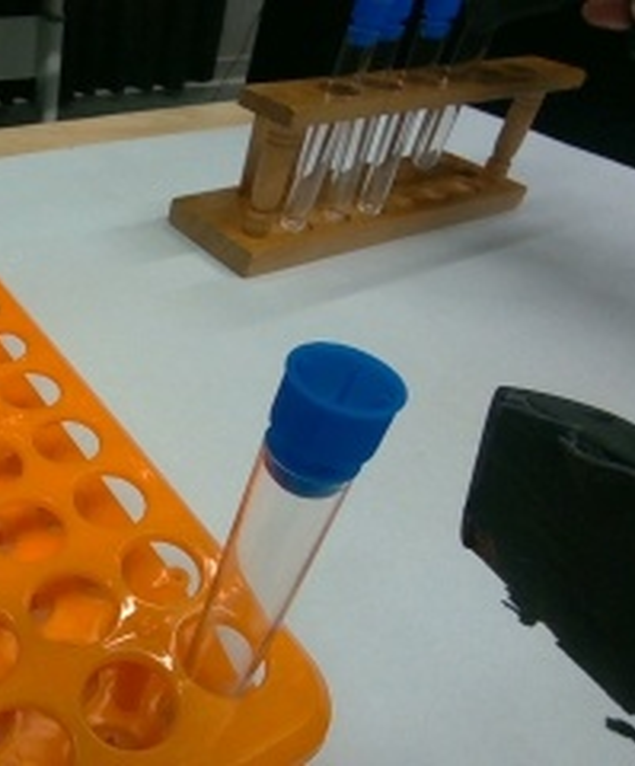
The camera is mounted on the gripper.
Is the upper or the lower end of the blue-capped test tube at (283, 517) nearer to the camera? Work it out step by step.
Ends: upper (358, 350); lower (205, 687)
Axis, lower to upper (right, down, forward): (0.31, -0.79, -0.53)
Result: upper
